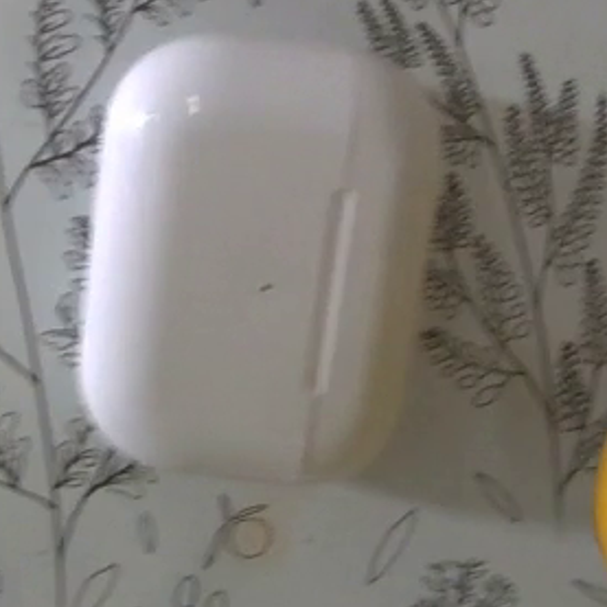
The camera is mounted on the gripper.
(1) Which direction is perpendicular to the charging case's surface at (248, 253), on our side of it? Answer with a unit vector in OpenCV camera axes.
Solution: [0.14, 0.33, -0.94]
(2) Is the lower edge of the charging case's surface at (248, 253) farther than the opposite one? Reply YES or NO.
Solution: YES
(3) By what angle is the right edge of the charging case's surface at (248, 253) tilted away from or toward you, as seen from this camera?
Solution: away from me by 5 deg
